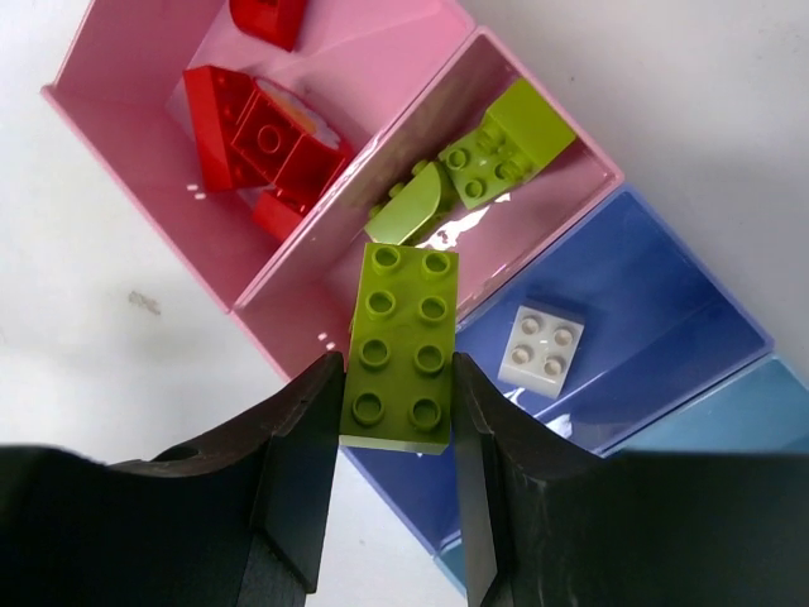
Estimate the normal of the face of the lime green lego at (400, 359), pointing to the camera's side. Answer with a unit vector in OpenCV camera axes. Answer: x=0.02, y=-0.39, z=-0.92
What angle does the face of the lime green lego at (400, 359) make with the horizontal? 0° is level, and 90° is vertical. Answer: 43 degrees
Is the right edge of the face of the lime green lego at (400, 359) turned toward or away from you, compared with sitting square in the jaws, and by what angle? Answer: 2 degrees away
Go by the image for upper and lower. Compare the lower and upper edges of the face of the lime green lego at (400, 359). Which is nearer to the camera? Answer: lower
